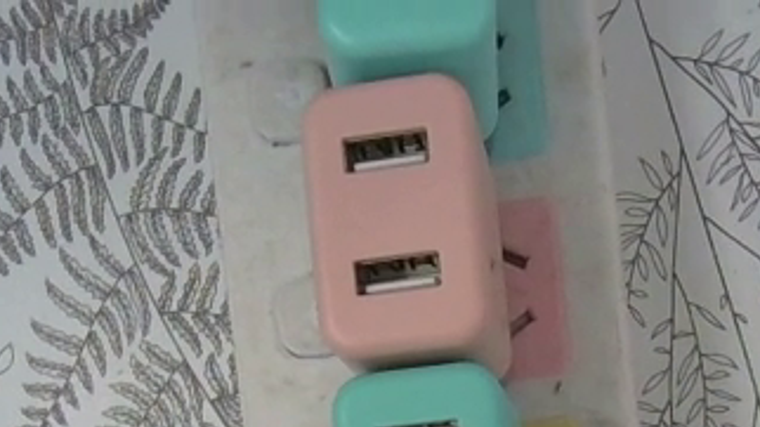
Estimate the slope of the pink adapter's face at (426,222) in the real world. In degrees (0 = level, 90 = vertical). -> 5°
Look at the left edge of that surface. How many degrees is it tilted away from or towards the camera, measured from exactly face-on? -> Away from the camera by 11°
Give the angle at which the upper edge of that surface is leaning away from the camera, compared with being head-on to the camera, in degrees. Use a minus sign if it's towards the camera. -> 21
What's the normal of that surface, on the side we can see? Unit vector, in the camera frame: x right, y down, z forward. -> (-0.23, -0.36, -0.90)
